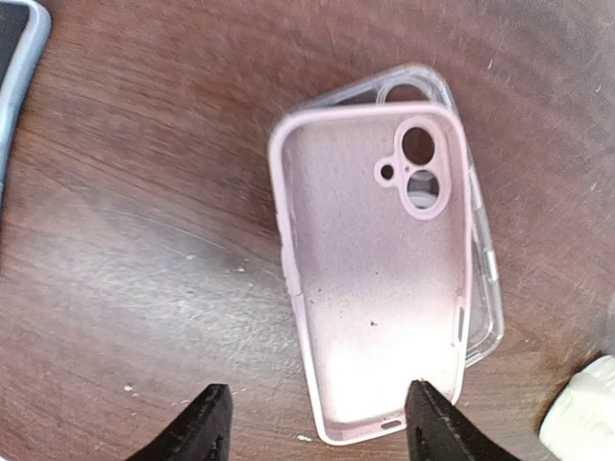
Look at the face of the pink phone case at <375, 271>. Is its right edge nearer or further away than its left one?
Further away
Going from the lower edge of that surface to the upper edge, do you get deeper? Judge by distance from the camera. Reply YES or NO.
NO
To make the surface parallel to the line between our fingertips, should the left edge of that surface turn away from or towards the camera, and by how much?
Turn it 10° away from the camera
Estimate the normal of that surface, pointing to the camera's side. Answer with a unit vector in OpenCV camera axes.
x=0.14, y=0.17, z=-0.97
